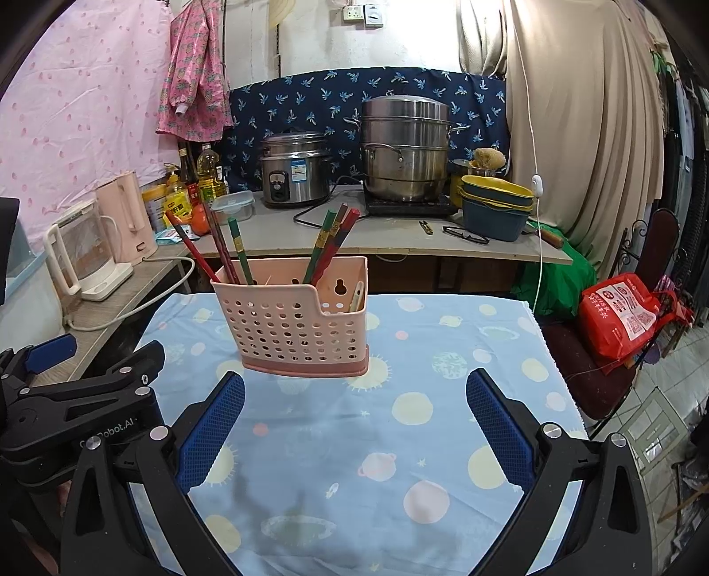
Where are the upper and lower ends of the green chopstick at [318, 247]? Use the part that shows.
[333, 210] and [305, 284]
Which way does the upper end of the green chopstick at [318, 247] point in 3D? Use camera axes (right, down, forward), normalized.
[0.37, -0.75, -0.55]
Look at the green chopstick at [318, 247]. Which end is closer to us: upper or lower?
the upper end
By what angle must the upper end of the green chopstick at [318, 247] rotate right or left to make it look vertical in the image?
turn it left by 21 degrees
